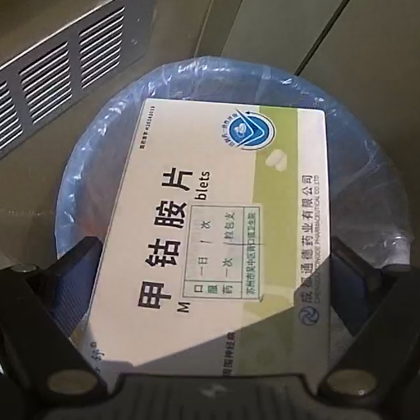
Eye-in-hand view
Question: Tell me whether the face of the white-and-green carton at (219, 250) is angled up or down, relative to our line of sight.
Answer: Up.

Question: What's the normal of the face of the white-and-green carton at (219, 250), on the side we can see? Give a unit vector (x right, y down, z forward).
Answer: x=-0.01, y=-0.51, z=-0.86

